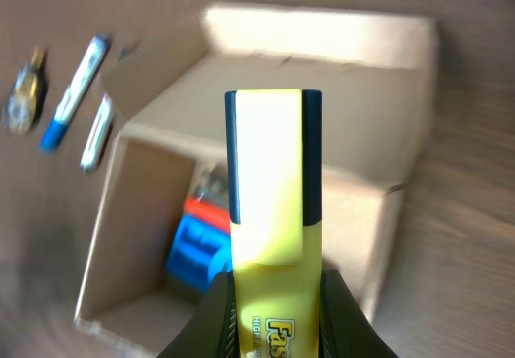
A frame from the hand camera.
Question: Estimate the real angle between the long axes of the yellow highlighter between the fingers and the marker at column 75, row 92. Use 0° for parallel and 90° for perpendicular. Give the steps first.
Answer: Ends: upper column 276, row 90; lower column 278, row 357
Axis, lower to upper (right, down, forward): (-0.02, -0.99, -0.15)
Other ends: upper column 104, row 34; lower column 45, row 151
Other axis, lower to upper: (0.48, -0.88, -0.09)
Result: 29 deg

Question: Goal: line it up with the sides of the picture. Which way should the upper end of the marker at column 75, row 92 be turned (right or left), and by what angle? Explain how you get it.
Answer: Ends: upper column 104, row 34; lower column 45, row 151
Result: turn it left by 27 deg

